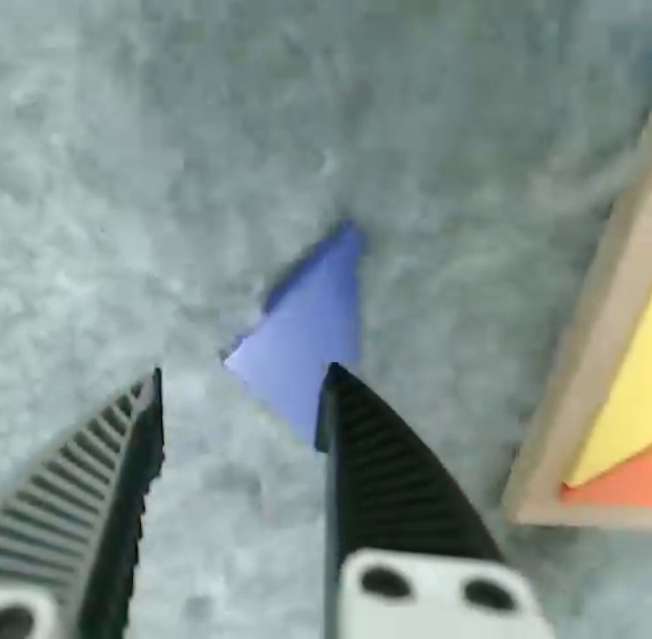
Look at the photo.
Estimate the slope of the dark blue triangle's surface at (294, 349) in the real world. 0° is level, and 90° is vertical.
5 degrees
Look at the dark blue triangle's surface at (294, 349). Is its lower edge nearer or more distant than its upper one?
more distant
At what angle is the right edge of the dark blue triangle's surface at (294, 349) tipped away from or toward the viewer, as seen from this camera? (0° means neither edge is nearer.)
away by 5 degrees
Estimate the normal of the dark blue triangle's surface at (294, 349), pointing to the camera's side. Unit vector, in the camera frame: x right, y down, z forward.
x=0.12, y=0.51, z=-0.85
